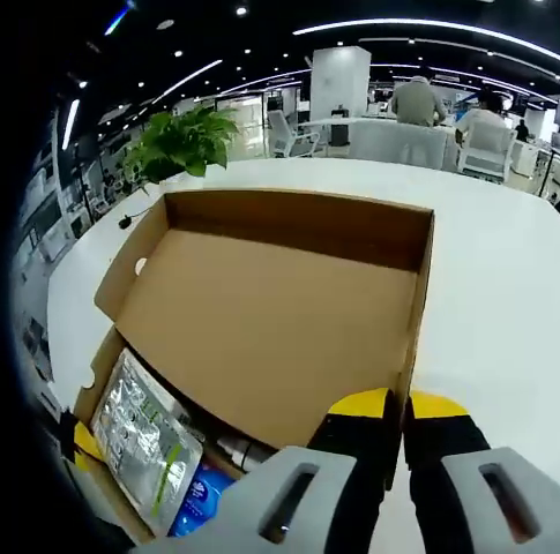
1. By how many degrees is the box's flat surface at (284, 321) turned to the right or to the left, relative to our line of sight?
To the left by 22 deg
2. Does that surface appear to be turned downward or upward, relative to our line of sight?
Upward
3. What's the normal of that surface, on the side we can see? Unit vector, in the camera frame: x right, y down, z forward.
(-0.35, -0.54, -0.76)
